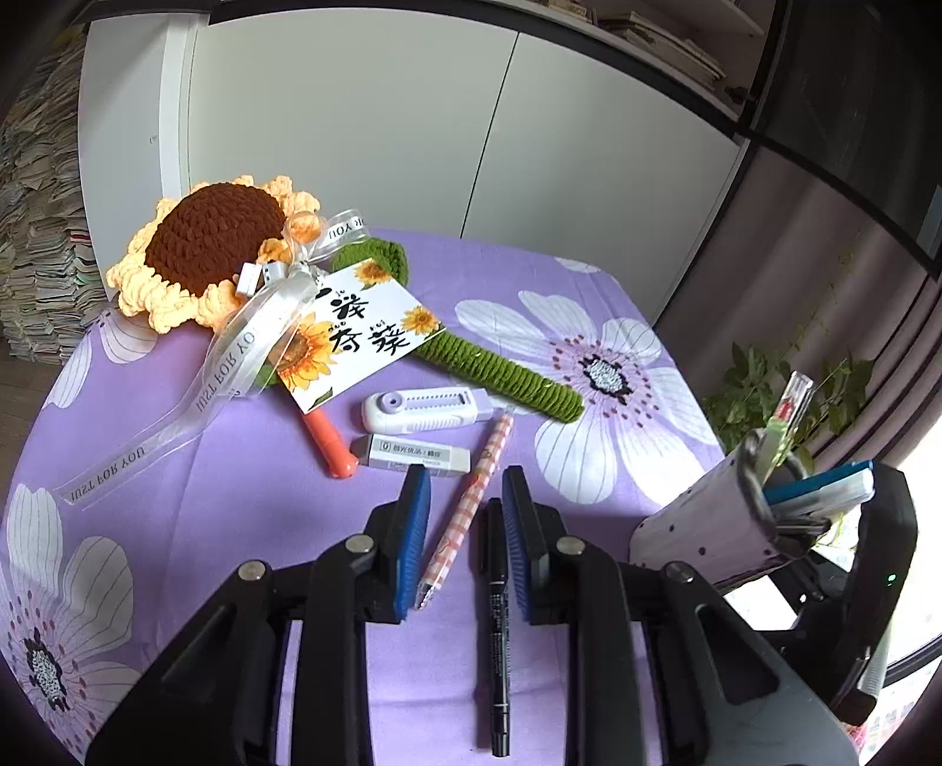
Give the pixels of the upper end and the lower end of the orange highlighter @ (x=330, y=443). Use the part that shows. (x=311, y=409) and (x=350, y=477)
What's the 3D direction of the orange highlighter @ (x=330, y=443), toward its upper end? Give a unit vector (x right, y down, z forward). (-0.61, -0.69, 0.39)
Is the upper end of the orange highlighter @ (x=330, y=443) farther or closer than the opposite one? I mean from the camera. Farther.
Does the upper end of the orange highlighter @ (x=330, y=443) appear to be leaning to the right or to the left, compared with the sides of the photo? Left.
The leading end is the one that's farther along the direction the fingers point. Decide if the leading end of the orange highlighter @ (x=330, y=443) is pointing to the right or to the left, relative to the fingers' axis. Left.
